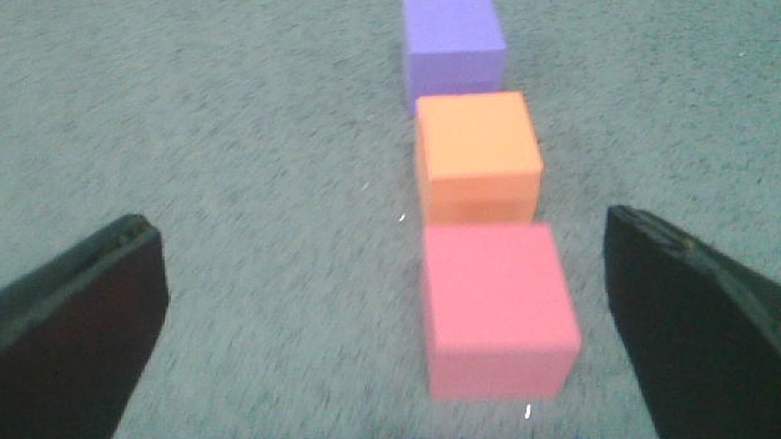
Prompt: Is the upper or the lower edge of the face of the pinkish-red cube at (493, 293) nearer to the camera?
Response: lower

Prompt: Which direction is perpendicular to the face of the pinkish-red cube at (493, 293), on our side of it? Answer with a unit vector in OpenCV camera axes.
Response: [0.00, -0.57, -0.82]

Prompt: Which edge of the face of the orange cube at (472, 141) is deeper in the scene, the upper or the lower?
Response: upper

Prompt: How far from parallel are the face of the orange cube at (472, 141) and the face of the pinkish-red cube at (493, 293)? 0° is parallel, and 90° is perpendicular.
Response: 0°

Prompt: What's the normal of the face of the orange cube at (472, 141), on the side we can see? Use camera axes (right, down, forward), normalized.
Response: [0.00, -0.56, -0.83]

